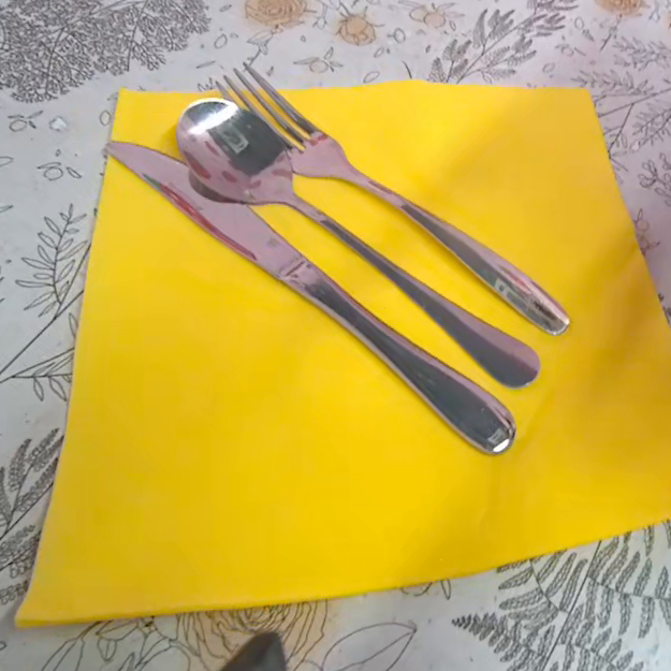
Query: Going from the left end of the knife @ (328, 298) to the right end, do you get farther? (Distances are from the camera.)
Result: No
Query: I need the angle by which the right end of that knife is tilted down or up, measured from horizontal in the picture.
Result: 38 deg down
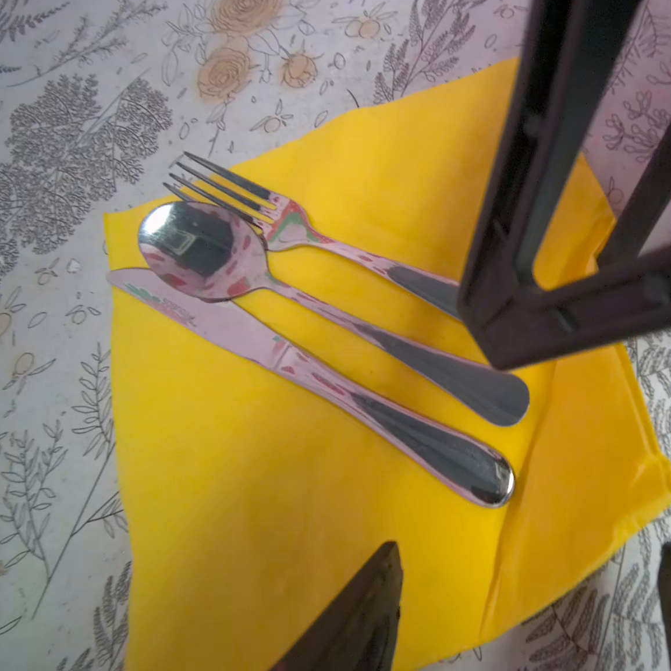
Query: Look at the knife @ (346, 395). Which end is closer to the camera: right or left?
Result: Right
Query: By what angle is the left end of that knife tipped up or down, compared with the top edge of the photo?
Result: 30 deg up
